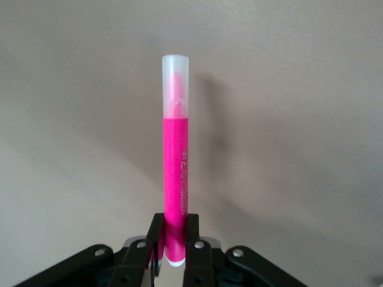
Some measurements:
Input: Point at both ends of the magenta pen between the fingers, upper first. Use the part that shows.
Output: <176, 55> and <174, 266>
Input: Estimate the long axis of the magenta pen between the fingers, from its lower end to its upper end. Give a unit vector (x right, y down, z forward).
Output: [0.02, -0.99, -0.13]
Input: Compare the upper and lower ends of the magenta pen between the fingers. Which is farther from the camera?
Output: Lower
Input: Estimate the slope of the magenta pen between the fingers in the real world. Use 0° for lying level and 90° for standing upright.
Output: 11°
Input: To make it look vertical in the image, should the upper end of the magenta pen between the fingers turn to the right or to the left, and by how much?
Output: Turn it left by 1°
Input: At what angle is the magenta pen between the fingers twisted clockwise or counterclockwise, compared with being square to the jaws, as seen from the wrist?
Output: CW by 2°
